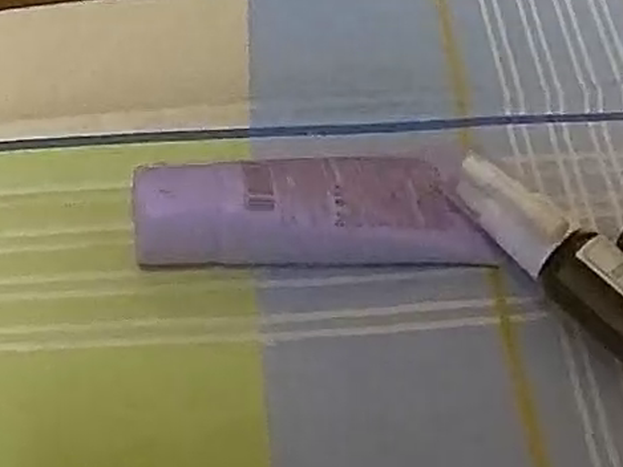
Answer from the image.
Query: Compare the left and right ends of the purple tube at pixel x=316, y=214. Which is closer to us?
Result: The left end.
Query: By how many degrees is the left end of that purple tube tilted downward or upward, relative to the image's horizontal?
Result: Downward by 1°.
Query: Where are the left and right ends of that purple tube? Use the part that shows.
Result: x=133, y=219 and x=500, y=212
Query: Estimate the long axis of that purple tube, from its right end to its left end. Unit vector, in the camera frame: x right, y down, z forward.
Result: x=-0.97, y=0.02, z=-0.26
